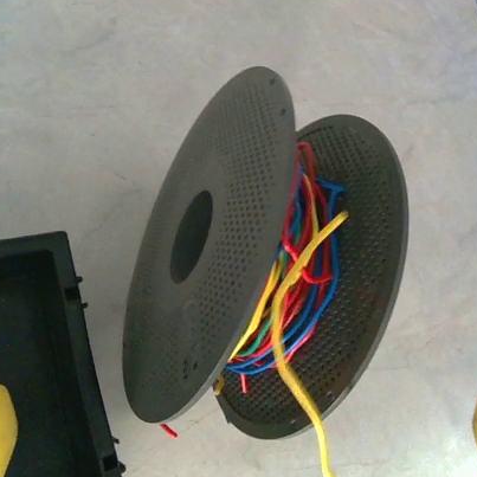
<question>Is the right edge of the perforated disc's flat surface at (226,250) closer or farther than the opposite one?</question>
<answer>Closer.</answer>
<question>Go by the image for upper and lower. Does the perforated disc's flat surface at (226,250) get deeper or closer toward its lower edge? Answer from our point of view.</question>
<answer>Closer.</answer>
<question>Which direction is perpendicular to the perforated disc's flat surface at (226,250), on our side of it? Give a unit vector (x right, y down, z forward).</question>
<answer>(-0.84, -0.28, -0.46)</answer>
